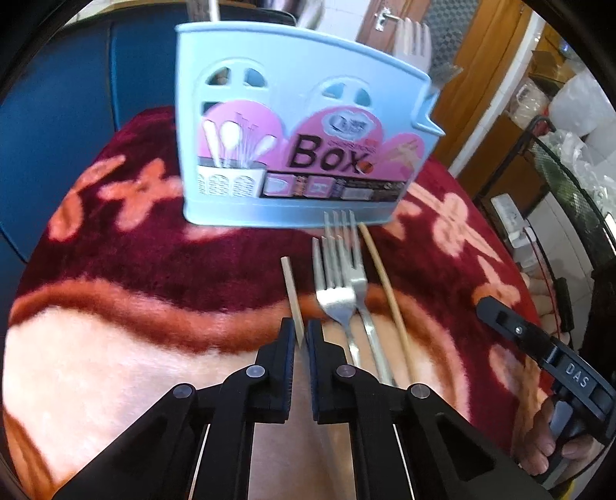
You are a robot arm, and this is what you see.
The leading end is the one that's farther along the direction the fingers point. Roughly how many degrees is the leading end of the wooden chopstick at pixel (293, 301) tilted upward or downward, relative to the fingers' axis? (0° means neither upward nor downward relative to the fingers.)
40° up
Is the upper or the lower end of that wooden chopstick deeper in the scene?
Upper
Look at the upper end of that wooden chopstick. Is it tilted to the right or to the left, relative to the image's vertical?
Left
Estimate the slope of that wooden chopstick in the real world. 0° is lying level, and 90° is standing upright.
1°
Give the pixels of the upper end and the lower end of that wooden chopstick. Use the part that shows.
(284, 256) and (303, 346)
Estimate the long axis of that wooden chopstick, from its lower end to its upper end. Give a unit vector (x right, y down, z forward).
x=-0.22, y=-0.77, z=0.59
